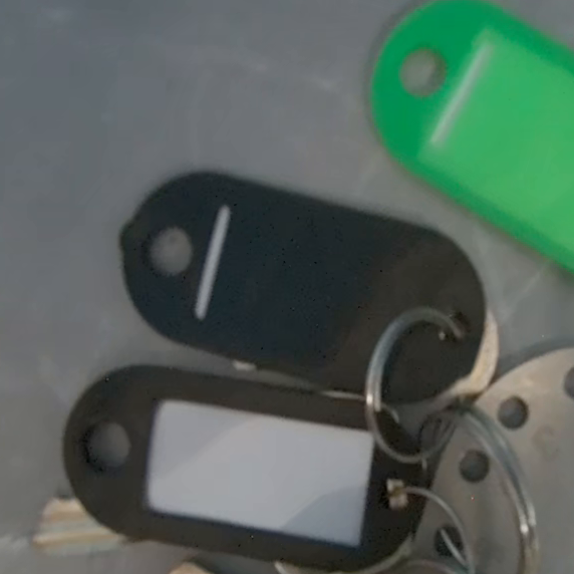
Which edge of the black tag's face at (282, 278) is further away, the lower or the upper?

The upper edge

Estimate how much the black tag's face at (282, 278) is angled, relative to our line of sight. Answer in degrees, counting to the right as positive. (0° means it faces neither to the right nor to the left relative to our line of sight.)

-13

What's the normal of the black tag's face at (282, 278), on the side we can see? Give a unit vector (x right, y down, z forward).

[-0.22, -0.15, -0.96]

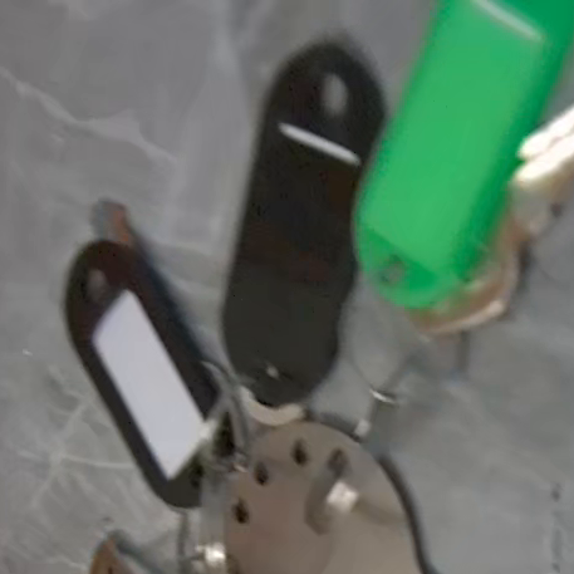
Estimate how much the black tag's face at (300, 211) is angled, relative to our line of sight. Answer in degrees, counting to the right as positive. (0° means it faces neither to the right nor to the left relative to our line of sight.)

-40

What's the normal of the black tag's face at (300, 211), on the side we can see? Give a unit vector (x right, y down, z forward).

[-0.64, -0.18, -0.74]

